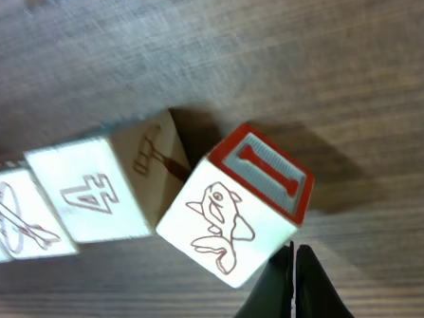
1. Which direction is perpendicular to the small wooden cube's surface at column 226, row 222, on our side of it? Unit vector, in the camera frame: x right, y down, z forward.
x=-0.38, y=0.40, z=-0.83
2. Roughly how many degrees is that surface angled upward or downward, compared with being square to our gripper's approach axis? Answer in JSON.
{"direction": "up", "degrees": 3}
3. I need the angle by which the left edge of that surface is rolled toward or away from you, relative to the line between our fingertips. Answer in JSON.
{"direction": "away", "degrees": 8}
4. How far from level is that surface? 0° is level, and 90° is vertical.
2 degrees
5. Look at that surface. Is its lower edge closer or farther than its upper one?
Farther
